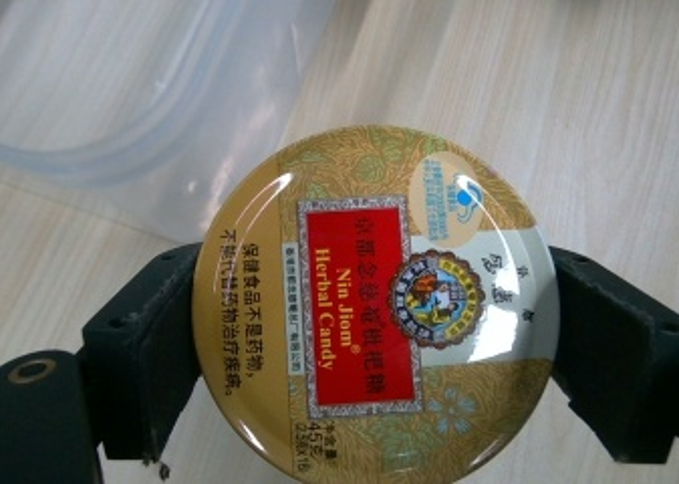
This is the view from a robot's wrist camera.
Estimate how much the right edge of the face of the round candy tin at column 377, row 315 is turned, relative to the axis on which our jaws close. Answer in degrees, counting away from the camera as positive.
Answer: -1
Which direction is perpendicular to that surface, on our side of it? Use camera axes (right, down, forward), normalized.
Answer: [0.01, -0.09, -1.00]
